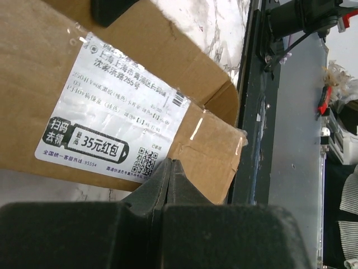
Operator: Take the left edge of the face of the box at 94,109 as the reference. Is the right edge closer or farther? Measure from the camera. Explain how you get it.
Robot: Normal (right, down, forward): [0.64, 0.15, -0.75]
Result: farther
